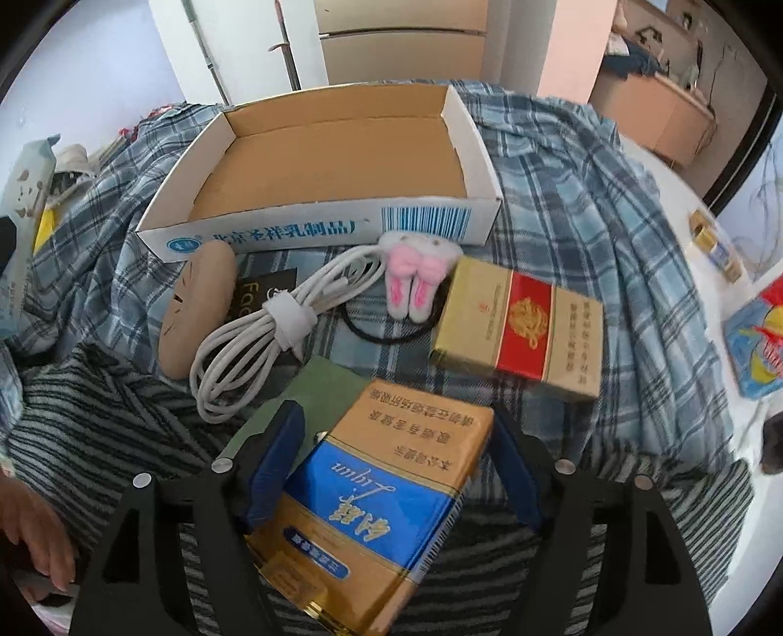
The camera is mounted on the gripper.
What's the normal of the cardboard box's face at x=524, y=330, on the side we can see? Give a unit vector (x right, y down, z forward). x=-0.03, y=-0.41, z=-0.91
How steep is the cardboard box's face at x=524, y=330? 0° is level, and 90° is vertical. 1°.
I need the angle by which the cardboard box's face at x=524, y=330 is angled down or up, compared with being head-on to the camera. Up by 23°.
